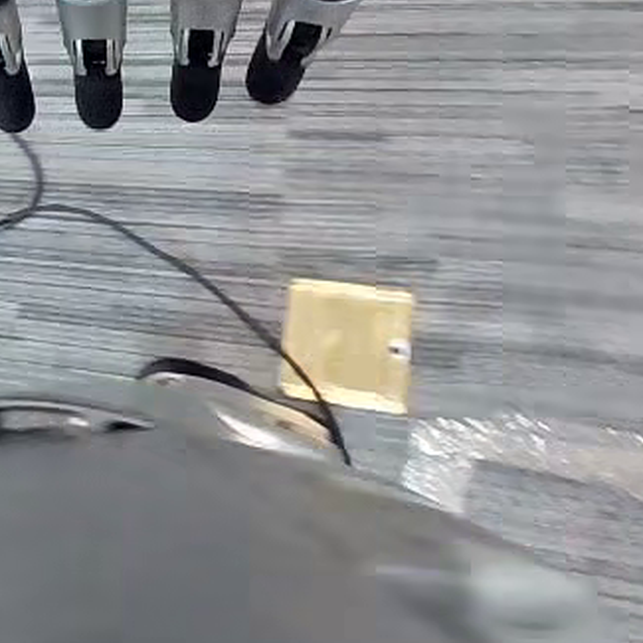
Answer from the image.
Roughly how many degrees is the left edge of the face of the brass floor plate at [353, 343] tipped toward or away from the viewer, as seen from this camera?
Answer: 5° toward
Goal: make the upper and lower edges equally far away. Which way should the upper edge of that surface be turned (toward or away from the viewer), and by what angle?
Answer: Turn it 4° toward the viewer
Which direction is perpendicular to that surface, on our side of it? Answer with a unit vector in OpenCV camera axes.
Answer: [0.04, -0.10, -0.99]
